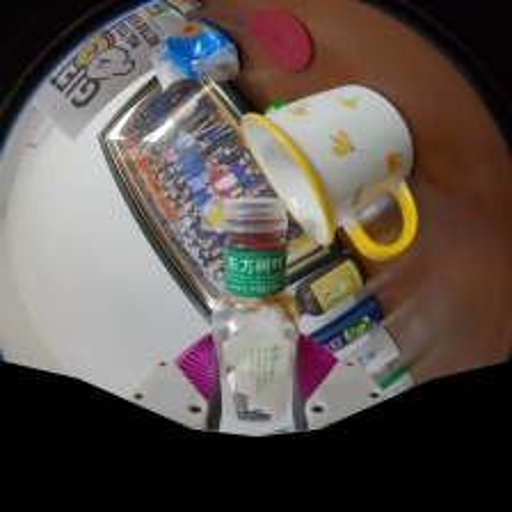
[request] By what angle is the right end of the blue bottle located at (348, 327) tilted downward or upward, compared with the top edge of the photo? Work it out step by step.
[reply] Ends: right (378, 306); left (317, 346)
Result: up by 33°
